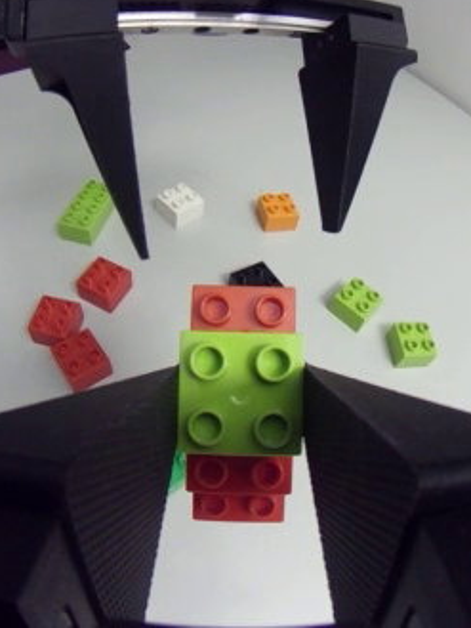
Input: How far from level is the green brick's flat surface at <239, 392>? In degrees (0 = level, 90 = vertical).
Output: 32°.
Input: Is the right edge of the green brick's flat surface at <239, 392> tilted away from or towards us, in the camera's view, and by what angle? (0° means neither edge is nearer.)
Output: 1° towards.
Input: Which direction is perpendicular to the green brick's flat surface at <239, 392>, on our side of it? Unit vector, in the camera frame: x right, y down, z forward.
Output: [-0.03, -0.07, -1.00]
